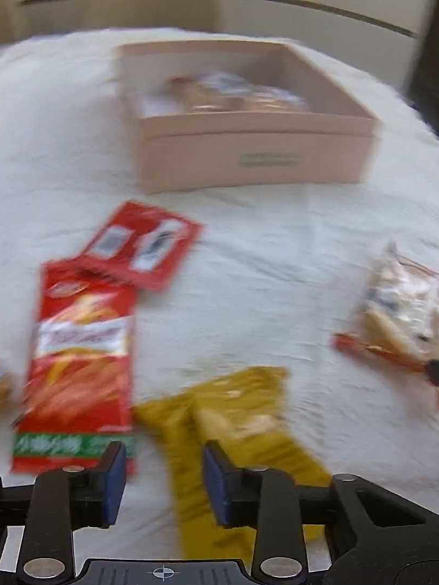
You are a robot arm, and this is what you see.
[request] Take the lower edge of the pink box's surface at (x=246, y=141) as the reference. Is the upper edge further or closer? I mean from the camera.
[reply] closer
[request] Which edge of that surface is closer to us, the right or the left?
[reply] left
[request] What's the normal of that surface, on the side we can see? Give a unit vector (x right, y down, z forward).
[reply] (0.26, 0.73, -0.63)
